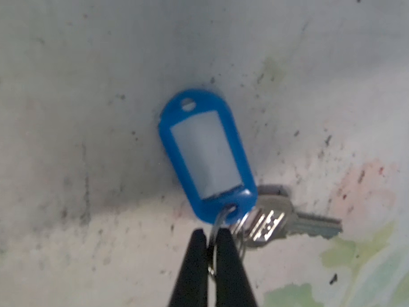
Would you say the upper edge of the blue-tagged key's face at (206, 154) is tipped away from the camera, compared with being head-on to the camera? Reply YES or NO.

NO

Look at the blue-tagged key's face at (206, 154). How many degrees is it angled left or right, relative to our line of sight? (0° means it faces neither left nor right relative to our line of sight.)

17 degrees right

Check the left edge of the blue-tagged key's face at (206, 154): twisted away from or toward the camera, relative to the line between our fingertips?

Toward

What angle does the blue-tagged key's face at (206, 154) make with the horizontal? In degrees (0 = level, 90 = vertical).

5 degrees

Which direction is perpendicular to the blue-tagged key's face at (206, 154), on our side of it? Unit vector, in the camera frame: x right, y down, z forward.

[0.25, 0.53, -0.81]

